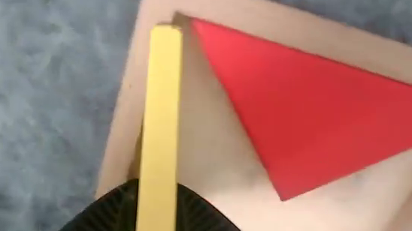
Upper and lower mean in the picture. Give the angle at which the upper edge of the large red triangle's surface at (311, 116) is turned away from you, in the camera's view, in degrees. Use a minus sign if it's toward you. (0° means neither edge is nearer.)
-24
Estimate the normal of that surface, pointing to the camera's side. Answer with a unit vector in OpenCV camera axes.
x=0.02, y=0.38, z=-0.92
